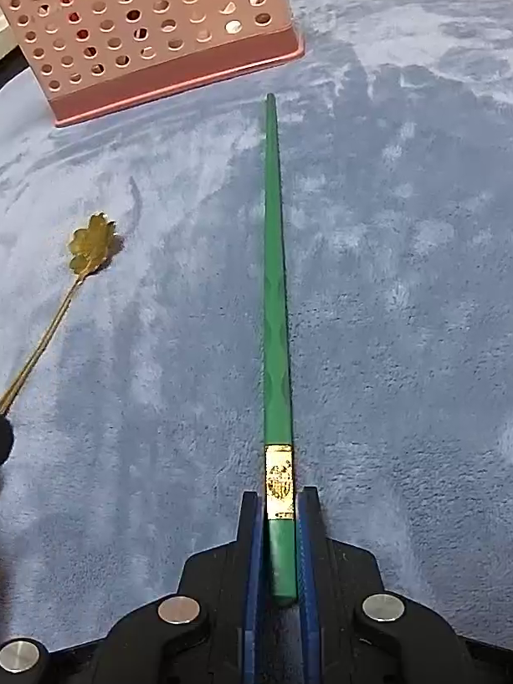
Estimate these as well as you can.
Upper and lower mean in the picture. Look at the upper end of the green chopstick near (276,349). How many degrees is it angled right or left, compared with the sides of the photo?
1° left

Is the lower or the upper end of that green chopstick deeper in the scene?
upper

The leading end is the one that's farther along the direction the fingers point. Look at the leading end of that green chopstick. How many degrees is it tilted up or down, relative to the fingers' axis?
40° up

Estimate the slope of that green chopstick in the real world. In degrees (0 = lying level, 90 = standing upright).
1°

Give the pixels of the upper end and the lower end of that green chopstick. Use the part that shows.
(270,94) and (283,605)

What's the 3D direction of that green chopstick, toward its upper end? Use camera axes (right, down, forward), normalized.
(0.00, -0.77, 0.64)

